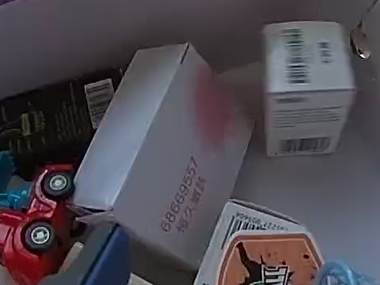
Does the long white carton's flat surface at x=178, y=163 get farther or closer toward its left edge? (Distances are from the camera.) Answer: closer
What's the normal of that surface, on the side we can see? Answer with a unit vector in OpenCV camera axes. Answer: x=0.73, y=-0.03, z=-0.68
